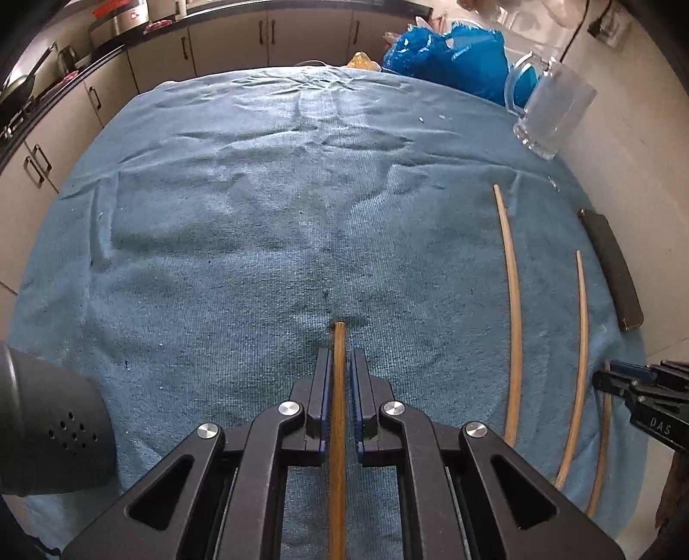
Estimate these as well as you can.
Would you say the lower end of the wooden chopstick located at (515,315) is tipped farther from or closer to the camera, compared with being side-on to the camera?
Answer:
Closer
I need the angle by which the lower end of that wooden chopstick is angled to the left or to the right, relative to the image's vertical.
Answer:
Right by 3 degrees
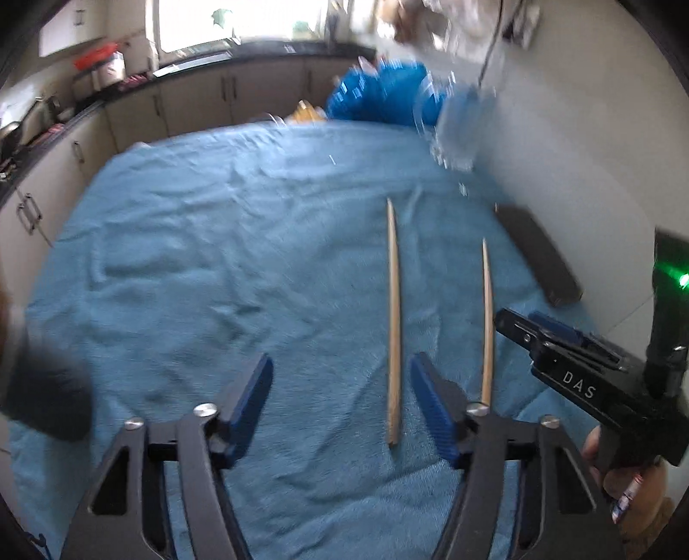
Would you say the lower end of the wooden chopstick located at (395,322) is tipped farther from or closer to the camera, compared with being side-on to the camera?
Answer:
Closer
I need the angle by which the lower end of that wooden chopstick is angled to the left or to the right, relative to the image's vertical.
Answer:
0 degrees
